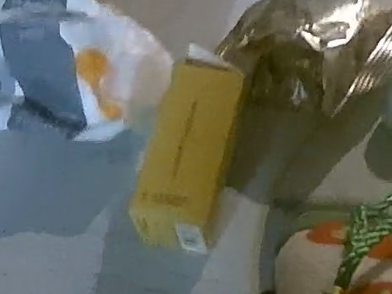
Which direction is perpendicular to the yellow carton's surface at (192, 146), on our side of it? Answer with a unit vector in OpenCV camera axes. [-0.09, -0.51, -0.86]
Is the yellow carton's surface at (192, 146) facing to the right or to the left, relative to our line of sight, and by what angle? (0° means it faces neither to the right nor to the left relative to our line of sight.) Left by 6°.
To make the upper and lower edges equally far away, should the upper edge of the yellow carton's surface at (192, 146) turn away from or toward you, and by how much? Turn it toward me by 31°.
